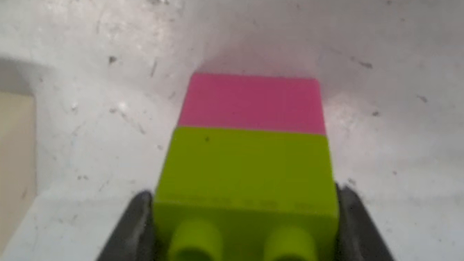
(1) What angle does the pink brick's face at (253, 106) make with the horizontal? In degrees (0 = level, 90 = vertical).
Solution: 87 deg
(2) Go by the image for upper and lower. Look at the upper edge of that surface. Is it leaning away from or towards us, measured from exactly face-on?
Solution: away
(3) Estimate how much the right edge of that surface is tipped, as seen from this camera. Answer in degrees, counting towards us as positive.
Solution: -4
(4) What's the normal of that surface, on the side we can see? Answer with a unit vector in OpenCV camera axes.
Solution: x=0.02, y=-0.83, z=-0.55
